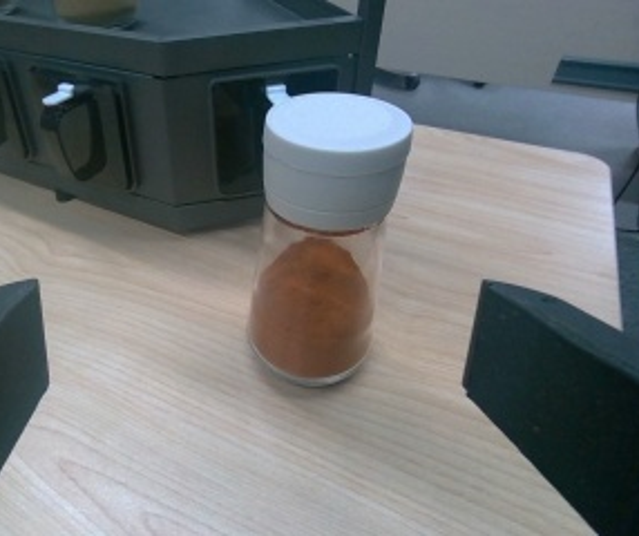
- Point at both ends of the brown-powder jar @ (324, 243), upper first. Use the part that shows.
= (340, 94) and (309, 386)
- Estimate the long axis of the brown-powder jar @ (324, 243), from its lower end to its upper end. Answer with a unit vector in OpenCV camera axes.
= x=0.08, y=-0.82, z=-0.56
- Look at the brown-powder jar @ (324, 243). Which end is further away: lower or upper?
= the lower end
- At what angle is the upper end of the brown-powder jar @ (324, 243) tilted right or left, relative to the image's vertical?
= 6 deg right
